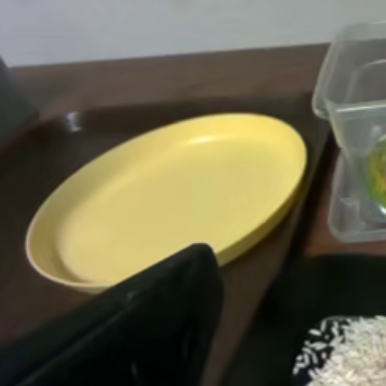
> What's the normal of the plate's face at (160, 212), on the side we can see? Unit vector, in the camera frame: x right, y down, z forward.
[-0.35, -0.76, -0.55]
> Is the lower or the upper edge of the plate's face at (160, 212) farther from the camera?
Upper
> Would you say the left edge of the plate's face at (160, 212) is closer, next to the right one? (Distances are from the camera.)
No
